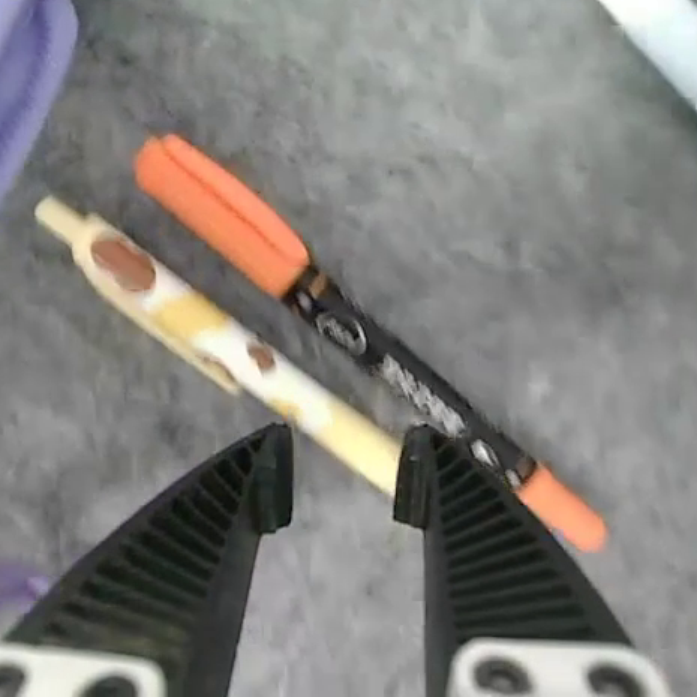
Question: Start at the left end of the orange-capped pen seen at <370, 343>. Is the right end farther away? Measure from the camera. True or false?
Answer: true

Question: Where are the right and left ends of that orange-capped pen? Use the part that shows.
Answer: <602, 547> and <144, 144>

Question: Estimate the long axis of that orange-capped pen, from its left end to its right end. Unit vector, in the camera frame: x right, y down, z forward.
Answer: (0.74, 0.64, 0.22)

